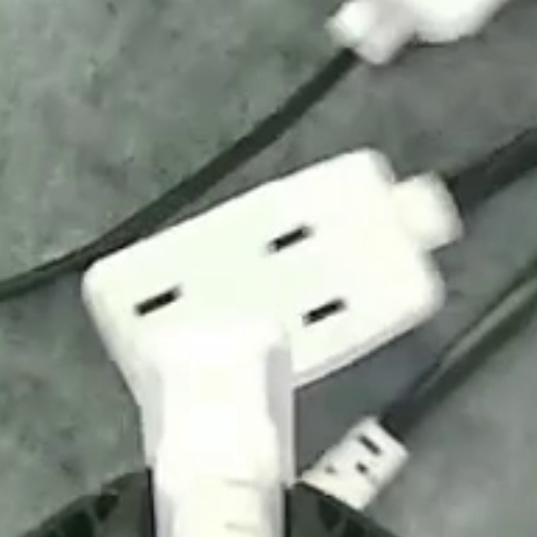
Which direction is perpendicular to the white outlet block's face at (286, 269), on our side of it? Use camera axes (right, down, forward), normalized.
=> (0.03, -0.11, -0.99)
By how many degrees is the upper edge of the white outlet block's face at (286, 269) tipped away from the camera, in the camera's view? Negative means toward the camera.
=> 6
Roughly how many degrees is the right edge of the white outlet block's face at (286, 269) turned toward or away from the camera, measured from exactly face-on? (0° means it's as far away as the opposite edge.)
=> 3 degrees away
